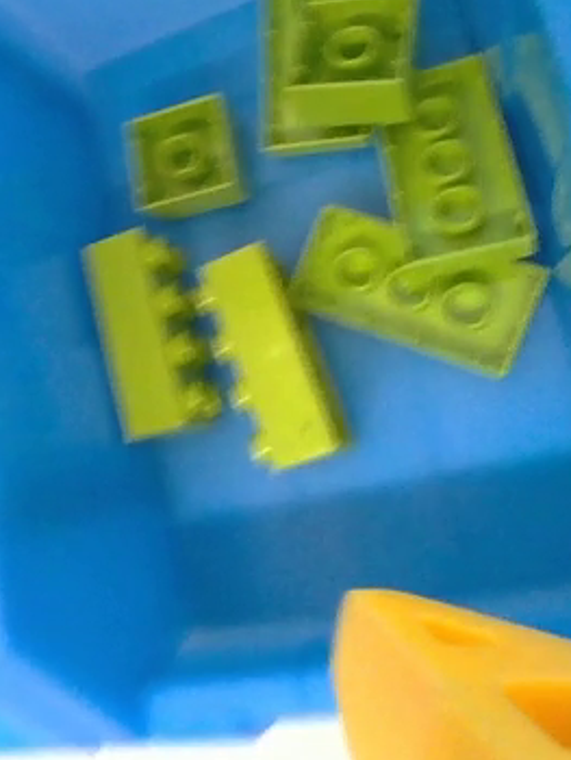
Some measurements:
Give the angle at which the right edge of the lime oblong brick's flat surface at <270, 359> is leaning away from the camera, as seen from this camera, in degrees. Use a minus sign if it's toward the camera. -14
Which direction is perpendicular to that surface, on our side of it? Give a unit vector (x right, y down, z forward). [-0.22, -0.08, -0.97]
